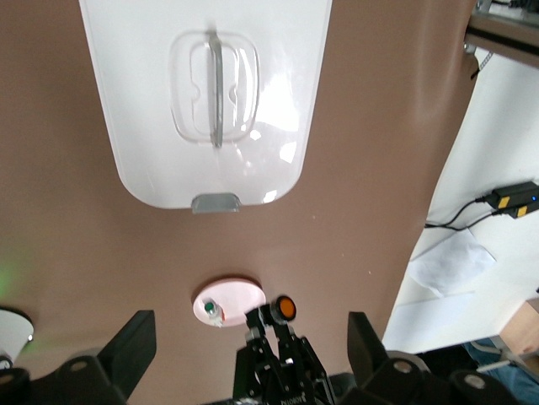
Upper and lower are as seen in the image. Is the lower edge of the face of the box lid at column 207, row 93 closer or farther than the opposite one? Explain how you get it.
Normal (right, down, forward): x=0.19, y=0.61, z=-0.77
Result: Farther.

